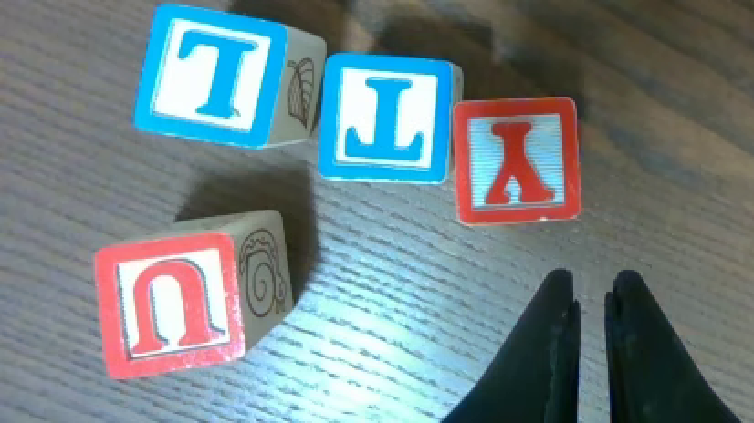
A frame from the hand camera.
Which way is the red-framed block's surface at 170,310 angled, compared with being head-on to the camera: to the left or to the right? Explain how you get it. Normal (right, down, forward): [-0.20, 0.16, -0.97]
Result: Left
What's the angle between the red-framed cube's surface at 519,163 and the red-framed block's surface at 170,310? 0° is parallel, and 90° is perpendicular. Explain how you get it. Normal (right, down, forward): [-0.22, 0.17, -0.96]
Other normal: [-0.20, 0.16, -0.97]
Result: 1 deg
